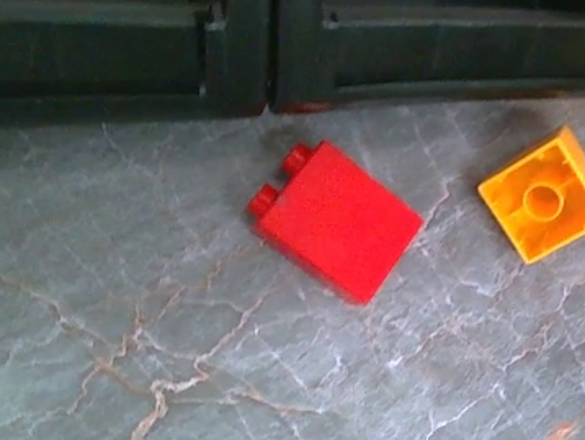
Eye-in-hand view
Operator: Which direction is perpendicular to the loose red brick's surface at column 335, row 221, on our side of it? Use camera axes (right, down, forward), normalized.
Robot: [0.18, -0.13, -0.98]
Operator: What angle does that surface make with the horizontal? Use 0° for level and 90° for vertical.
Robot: 2°
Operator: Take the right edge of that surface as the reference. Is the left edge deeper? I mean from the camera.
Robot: nope
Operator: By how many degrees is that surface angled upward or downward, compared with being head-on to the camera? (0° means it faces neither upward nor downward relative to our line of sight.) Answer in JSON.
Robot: {"direction": "up", "degrees": 8}
